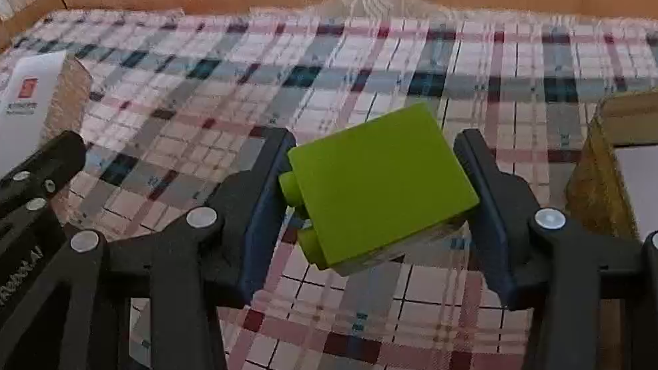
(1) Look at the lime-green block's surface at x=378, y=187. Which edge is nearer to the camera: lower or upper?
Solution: lower
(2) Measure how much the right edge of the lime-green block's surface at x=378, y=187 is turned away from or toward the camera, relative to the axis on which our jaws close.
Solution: 1 degree toward
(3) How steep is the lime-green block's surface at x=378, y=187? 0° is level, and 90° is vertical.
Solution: 15 degrees
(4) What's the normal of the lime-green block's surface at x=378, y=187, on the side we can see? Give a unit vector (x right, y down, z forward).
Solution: (-0.10, -0.38, -0.92)
